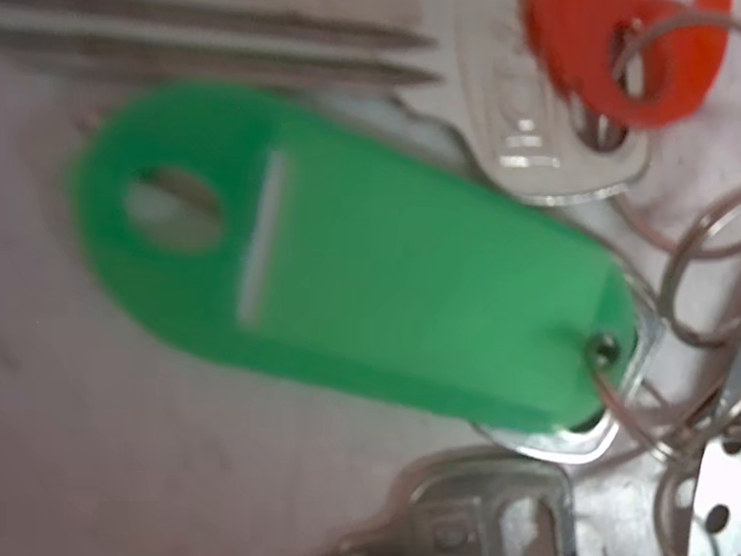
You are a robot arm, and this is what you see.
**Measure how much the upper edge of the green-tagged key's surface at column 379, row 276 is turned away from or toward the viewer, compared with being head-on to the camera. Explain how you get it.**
Normal (right, down, forward): (0.08, 0.11, -0.99)
Result: toward by 6°

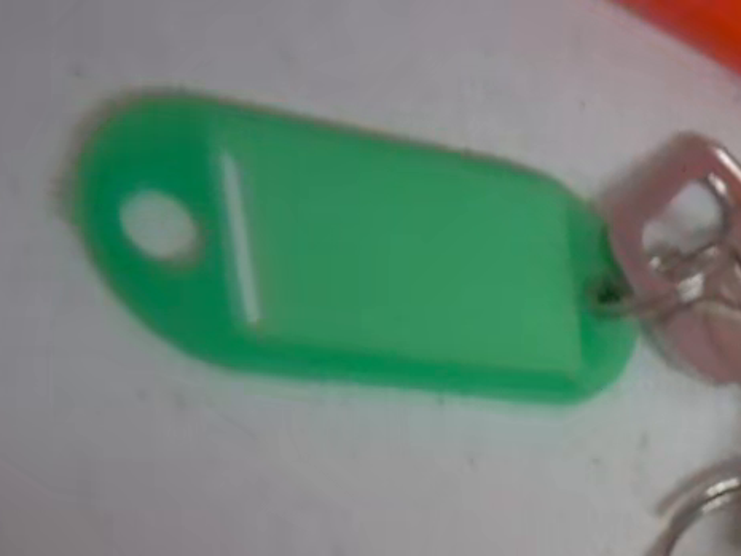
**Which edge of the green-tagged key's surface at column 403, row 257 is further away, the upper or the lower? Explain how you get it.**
Normal (right, down, forward): (0.14, -0.35, -0.93)
Result: upper

